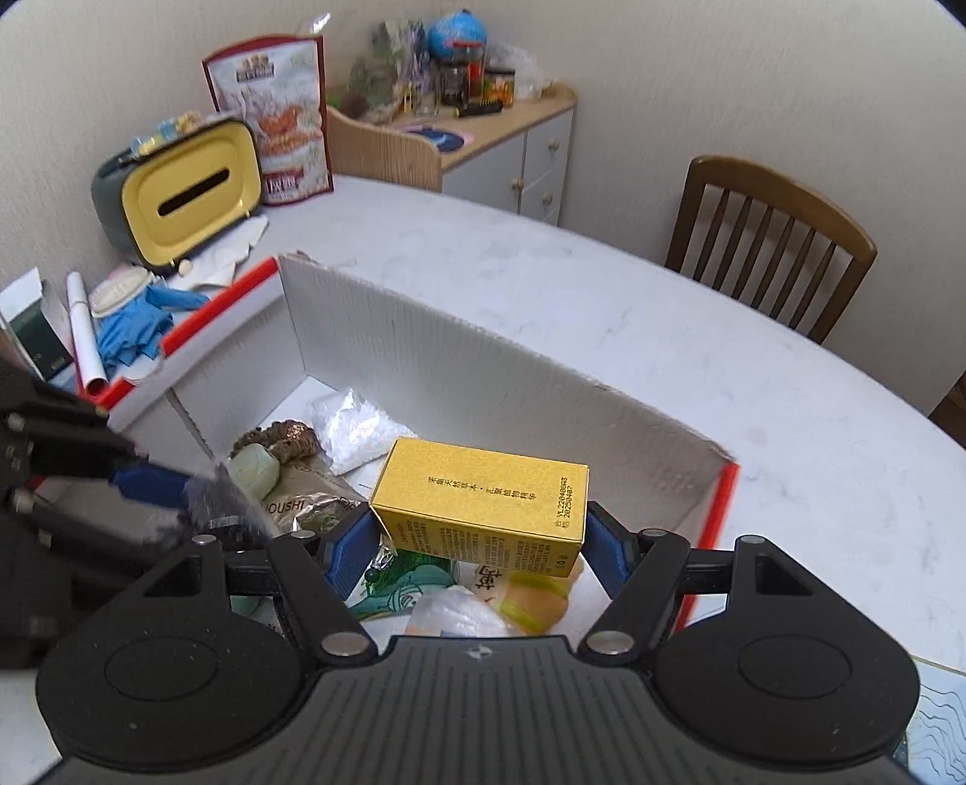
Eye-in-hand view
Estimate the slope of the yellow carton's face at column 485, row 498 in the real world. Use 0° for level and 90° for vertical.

5 degrees

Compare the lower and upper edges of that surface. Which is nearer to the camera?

The lower edge

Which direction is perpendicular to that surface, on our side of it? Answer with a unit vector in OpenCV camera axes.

[-0.04, -0.68, -0.73]

